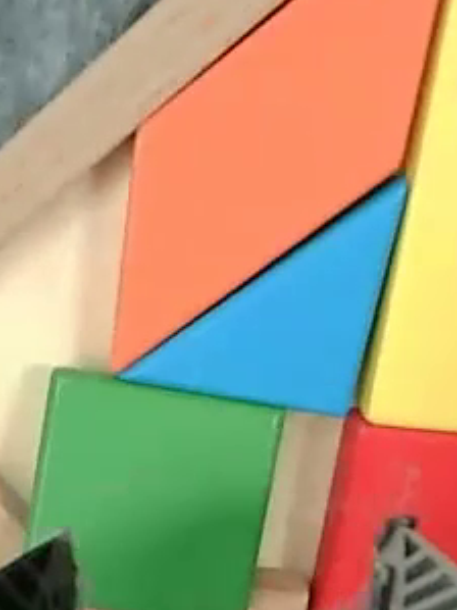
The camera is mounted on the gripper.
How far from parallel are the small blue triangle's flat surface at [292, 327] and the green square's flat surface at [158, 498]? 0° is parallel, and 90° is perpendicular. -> 3 deg
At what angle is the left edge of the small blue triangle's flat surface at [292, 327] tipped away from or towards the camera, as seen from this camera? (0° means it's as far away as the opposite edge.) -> Towards by 6 deg
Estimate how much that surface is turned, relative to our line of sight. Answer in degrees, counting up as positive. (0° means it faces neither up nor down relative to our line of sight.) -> -17
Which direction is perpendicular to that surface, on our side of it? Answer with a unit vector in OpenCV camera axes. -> x=0.04, y=0.26, z=-0.96
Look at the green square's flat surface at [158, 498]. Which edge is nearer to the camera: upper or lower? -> Upper
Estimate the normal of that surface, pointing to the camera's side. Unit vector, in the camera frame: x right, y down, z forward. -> x=0.06, y=0.21, z=-0.98
